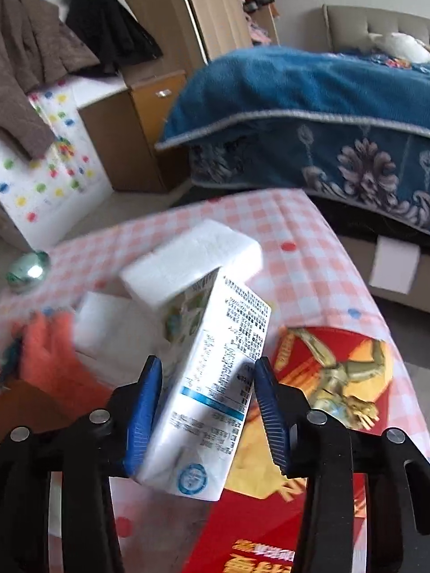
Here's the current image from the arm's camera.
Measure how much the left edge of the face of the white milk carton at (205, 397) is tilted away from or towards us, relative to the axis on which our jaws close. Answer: Towards by 33°.
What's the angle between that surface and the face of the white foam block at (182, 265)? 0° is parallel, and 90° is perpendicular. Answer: 45°.
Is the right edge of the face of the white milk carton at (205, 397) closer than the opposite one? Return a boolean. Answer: False
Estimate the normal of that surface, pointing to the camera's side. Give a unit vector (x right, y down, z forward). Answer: [0.57, -0.38, -0.73]
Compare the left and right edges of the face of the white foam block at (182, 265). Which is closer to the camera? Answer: Right.
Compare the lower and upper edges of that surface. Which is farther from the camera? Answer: Upper.
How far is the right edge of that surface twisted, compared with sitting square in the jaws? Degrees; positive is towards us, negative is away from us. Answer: 10
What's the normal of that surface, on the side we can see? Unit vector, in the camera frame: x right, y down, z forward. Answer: [-0.14, -0.68, -0.72]
